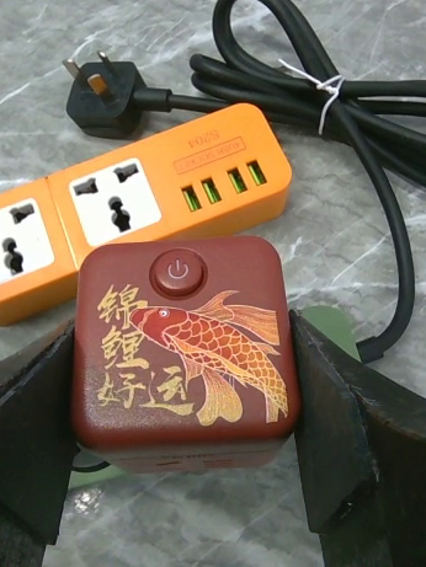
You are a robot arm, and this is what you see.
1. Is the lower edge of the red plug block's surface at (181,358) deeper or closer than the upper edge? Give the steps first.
Normal (right, down, forward): x=-0.04, y=-0.33, z=-0.94
Result: Closer
